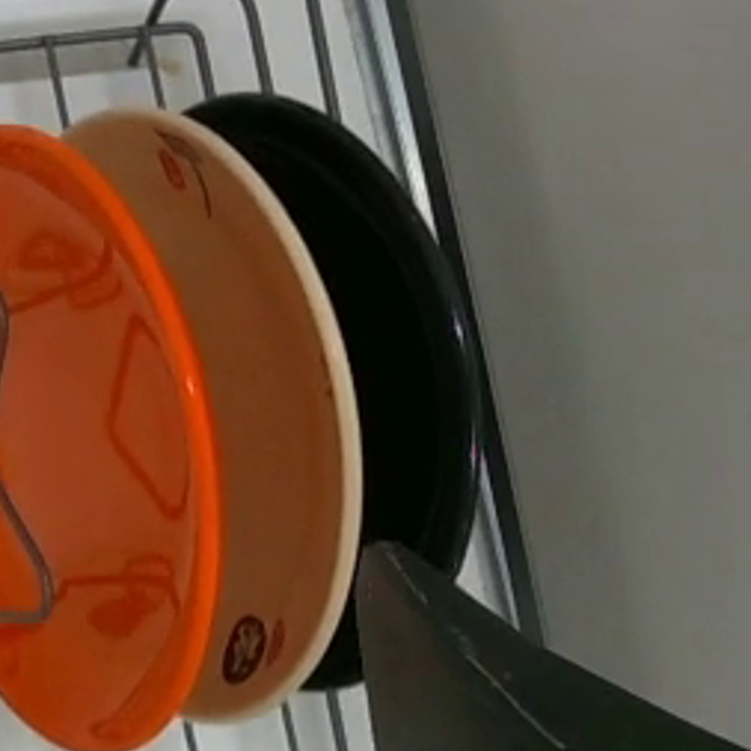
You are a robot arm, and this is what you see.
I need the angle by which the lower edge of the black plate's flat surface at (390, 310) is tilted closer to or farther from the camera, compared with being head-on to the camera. 3 degrees farther from the camera.
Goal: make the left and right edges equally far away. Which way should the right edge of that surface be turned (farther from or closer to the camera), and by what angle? Turn it 36 degrees farther from the camera.
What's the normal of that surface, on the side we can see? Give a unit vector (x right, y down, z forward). [-0.60, 0.09, -0.80]
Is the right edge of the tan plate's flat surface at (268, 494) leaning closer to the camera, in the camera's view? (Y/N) Y
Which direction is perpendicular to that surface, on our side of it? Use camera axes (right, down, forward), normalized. [-0.76, 0.02, -0.65]
